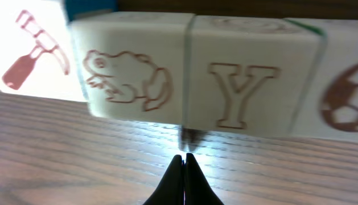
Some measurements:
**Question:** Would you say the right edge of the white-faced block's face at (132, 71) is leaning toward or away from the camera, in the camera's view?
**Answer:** Toward.

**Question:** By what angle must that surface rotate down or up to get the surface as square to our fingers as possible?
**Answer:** Turn it up by 5 degrees.

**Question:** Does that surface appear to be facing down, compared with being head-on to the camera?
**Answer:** Yes.

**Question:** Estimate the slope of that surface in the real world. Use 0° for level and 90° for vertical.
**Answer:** 1 degree.

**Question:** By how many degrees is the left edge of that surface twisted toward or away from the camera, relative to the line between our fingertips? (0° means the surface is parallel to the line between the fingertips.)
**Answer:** Away by 7 degrees.

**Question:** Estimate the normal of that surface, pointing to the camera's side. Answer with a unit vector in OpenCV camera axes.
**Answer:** (-0.14, 0.49, -0.86)

